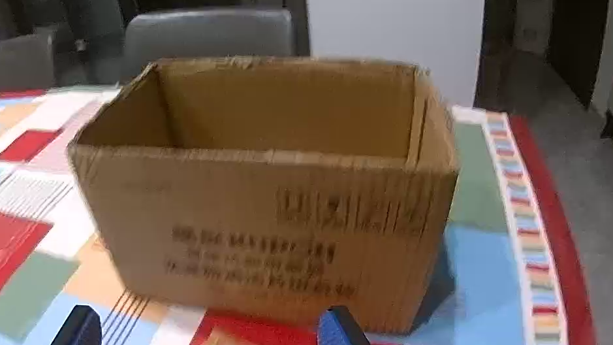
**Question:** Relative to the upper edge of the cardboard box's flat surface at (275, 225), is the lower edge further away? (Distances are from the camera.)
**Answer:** Yes.

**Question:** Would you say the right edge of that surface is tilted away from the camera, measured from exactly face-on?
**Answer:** No.

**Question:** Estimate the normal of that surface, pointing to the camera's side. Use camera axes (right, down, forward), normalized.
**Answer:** x=-0.14, y=0.59, z=-0.79

